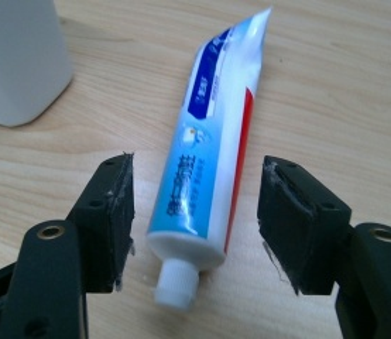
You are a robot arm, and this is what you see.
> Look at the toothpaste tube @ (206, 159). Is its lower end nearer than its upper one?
yes
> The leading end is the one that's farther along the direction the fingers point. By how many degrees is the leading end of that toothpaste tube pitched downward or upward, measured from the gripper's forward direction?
upward by 43°
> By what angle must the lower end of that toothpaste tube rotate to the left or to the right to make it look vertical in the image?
turn it to the right by 13°
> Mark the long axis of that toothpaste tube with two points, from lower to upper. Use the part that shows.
(172, 307) and (242, 4)
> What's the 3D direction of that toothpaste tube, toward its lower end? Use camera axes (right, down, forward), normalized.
(-0.21, 0.84, -0.50)
